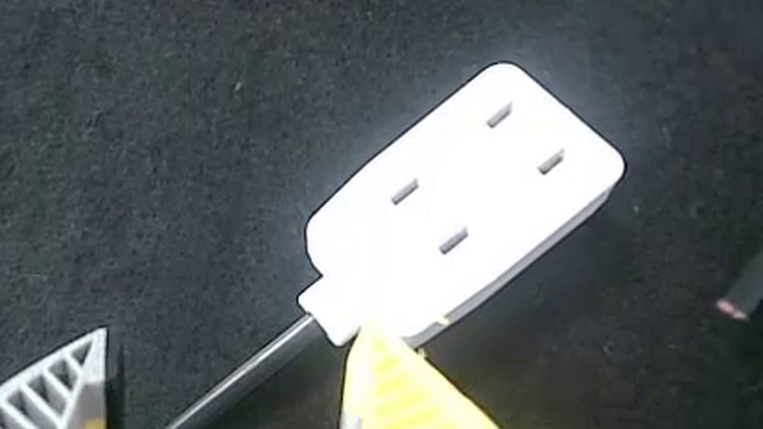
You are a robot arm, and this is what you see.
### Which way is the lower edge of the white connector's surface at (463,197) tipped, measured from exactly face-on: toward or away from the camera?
Toward the camera

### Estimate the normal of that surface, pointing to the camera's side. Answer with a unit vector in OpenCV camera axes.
x=0.04, y=-0.27, z=-0.96

